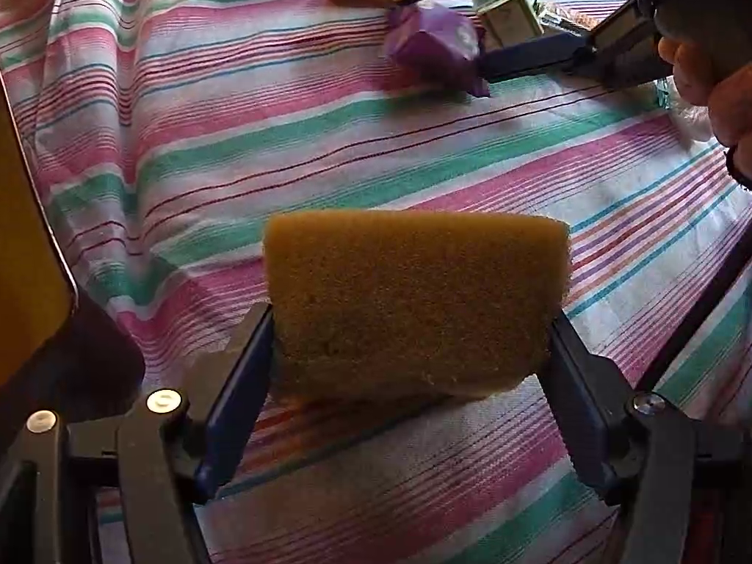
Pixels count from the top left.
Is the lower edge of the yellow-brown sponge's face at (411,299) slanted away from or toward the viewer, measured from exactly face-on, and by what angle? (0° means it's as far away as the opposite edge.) Away by 8 degrees
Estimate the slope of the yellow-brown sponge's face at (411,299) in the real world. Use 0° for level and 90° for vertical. 35 degrees
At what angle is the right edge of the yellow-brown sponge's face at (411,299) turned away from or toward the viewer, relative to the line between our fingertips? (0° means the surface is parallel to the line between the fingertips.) Toward by 4 degrees
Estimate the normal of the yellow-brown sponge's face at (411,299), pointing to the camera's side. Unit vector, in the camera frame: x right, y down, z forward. [-0.12, 0.10, -0.99]
